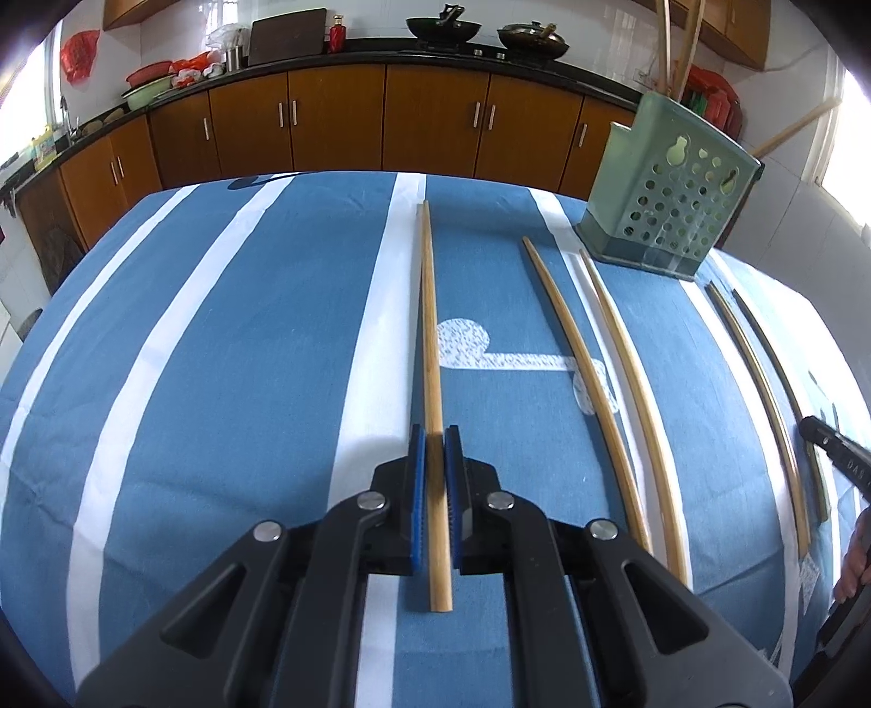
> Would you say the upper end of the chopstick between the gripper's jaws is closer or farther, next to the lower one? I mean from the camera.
Farther.
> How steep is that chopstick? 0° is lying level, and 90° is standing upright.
1 degree.
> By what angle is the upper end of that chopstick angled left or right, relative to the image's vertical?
Left by 2 degrees.
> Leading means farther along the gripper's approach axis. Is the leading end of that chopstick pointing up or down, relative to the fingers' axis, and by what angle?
Up by 35 degrees.
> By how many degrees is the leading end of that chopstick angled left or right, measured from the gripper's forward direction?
Left by 2 degrees.
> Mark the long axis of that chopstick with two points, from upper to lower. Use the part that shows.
(x=425, y=200) and (x=441, y=612)
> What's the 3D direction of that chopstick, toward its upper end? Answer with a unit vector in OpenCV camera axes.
[-0.04, -0.77, 0.64]
